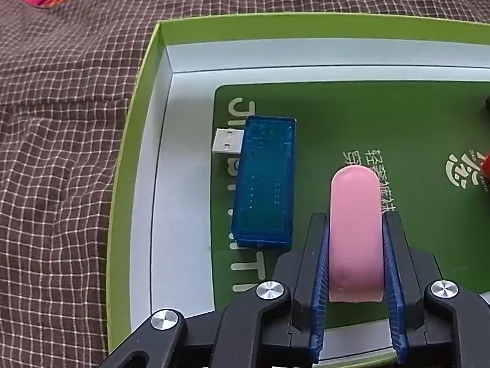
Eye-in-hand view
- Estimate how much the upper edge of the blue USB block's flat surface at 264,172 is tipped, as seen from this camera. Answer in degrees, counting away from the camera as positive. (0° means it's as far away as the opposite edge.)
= 30
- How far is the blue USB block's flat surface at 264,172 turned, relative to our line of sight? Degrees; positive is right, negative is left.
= -1
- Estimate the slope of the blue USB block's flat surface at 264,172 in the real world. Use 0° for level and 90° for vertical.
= 1 degree
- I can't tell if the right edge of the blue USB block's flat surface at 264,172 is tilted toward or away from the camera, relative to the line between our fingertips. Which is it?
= away
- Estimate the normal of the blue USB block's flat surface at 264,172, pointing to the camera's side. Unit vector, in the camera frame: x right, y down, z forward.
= [-0.07, -0.46, -0.88]
